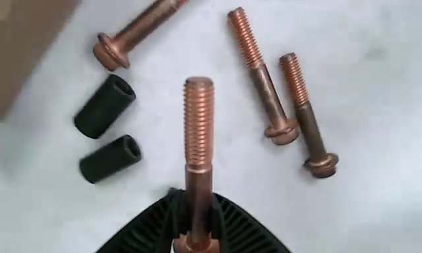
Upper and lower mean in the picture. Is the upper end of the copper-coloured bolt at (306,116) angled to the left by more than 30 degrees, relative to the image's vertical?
No

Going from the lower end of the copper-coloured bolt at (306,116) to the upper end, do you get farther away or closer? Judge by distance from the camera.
Closer

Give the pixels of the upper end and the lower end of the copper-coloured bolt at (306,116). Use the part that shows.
(287,54) and (325,177)

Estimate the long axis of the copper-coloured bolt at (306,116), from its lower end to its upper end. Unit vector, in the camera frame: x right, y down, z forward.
[-0.38, -0.90, -0.20]

